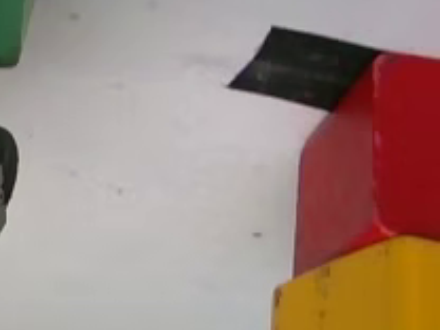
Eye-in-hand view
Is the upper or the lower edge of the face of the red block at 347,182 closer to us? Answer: lower
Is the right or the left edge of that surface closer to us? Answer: right
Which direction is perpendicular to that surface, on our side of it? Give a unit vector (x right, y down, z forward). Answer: x=-0.95, y=-0.24, z=-0.18
